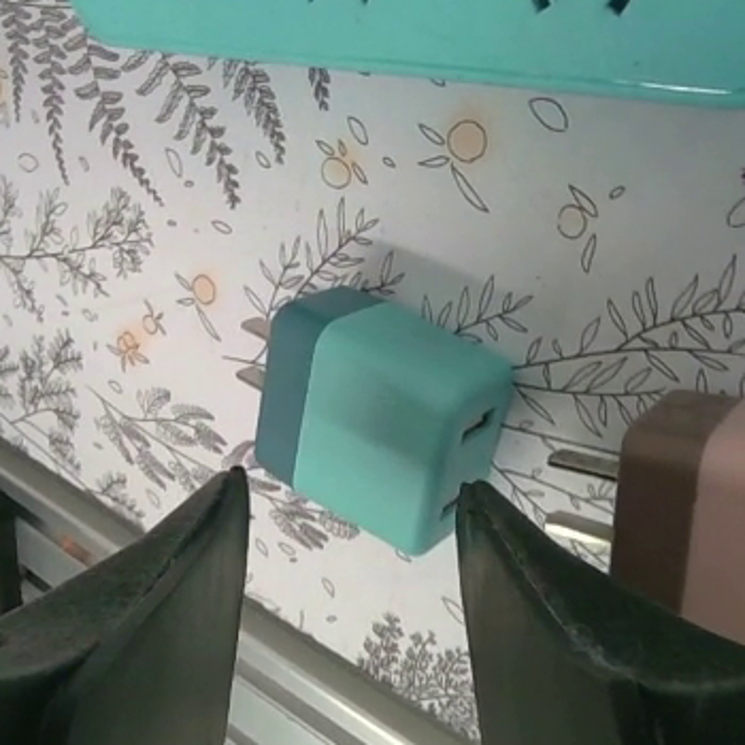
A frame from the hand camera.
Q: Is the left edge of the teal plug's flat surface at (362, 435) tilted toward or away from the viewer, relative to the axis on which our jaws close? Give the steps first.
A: Normal (right, down, forward): (-0.57, 0.26, -0.78)
Line between the fingertips: (1.00, 0.00, 0.01)
Result: Away from the viewer
